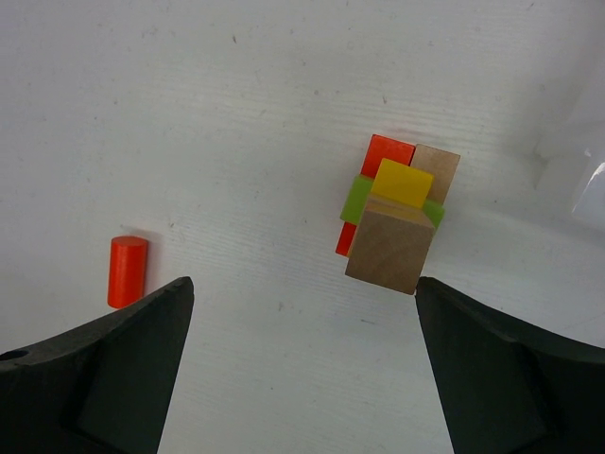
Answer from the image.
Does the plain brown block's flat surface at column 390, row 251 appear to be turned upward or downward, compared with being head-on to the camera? Downward.
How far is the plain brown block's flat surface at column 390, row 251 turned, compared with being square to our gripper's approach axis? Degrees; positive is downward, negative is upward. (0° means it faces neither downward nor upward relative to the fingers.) -40
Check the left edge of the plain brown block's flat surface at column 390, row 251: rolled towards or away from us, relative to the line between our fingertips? Away from us.
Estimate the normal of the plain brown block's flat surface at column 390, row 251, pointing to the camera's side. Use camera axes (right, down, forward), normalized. [-0.21, 0.16, -0.96]
